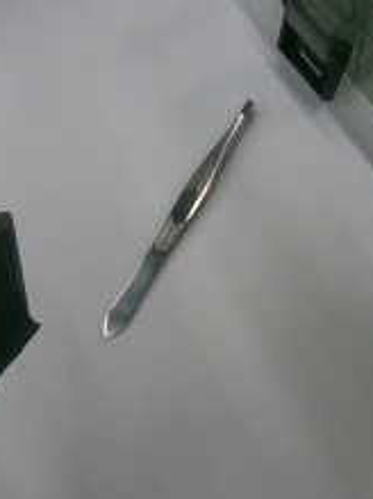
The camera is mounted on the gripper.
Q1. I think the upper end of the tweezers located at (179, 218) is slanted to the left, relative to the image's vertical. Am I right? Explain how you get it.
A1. Ends: upper (251, 101); lower (106, 337)
Result: nope

